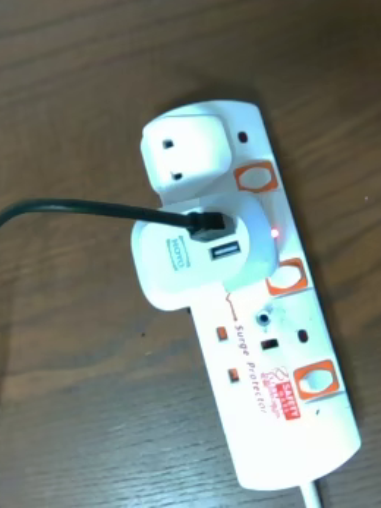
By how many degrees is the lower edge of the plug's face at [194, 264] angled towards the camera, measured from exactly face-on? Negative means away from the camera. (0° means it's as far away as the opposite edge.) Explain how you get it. Normal (right, down, forward): [-0.21, 0.04, -0.98]
Result: -4
